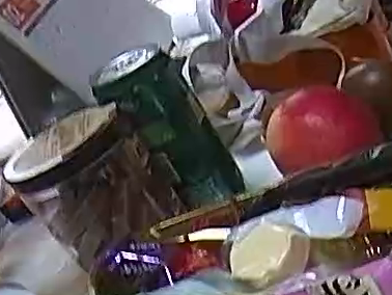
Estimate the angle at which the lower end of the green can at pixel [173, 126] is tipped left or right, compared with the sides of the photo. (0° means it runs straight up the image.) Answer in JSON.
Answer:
{"direction": "right", "degrees": 35}
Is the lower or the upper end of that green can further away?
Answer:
the lower end
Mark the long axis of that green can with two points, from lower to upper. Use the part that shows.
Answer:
[224, 201] and [120, 54]
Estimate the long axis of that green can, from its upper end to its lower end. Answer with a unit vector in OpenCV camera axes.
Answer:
[0.49, 0.80, 0.35]
